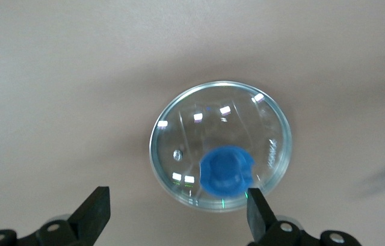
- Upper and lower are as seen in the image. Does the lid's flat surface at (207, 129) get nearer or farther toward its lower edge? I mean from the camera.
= Farther
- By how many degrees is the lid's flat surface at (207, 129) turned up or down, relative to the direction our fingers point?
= 12° down
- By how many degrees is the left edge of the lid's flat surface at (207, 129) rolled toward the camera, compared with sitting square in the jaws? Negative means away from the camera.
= 2
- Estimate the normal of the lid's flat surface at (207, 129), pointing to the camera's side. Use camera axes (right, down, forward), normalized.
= x=0.04, y=0.36, z=-0.93
